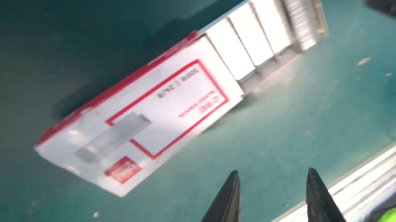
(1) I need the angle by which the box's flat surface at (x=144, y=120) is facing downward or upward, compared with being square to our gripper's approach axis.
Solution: Upward by 6 degrees.
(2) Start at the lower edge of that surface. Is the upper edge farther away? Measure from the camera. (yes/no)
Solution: No.
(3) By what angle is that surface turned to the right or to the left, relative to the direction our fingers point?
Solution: To the right by 23 degrees.
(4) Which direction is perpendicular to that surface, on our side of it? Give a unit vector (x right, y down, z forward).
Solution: x=0.08, y=0.53, z=-0.85
